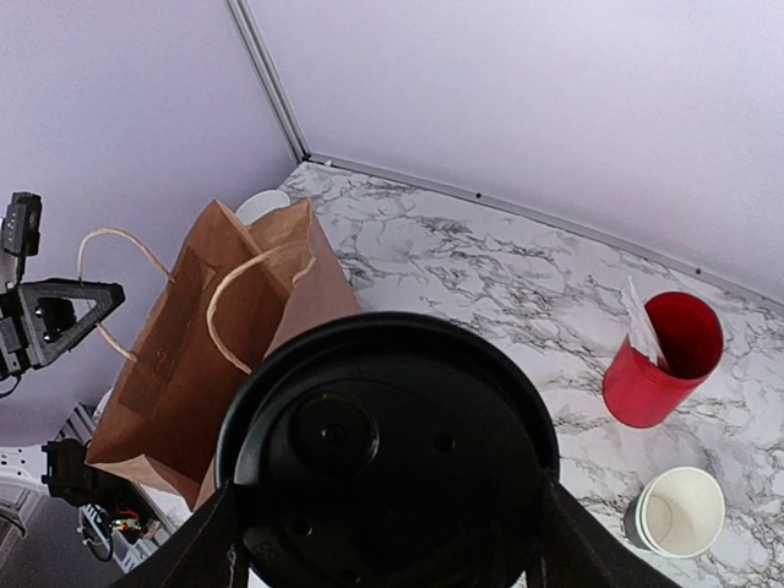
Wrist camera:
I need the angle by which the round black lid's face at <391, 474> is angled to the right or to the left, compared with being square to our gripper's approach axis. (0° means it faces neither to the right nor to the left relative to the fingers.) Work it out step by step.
Normal (right, down, forward): (-0.02, -0.21, -0.98)
Fingers: (-0.03, -0.45, 0.90)
Result: Left by 3°
